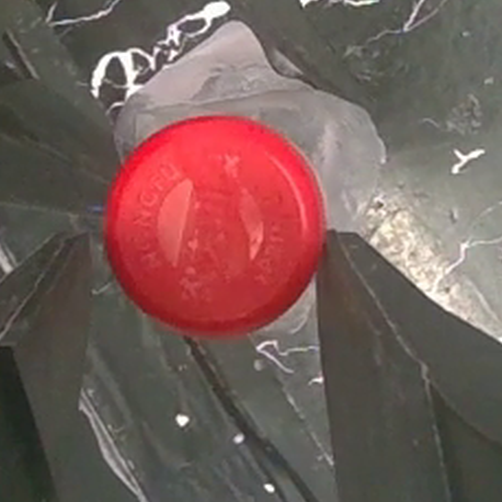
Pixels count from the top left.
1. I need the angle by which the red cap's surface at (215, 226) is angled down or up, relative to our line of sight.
down by 2 deg
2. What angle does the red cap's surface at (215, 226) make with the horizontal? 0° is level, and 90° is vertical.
13 deg
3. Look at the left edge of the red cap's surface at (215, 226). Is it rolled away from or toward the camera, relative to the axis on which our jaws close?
away
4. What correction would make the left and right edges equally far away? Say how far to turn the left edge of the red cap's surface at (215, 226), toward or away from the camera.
turn it toward the camera by 10 deg
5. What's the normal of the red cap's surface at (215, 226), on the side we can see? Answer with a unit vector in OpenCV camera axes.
(-0.13, 0.06, -0.99)
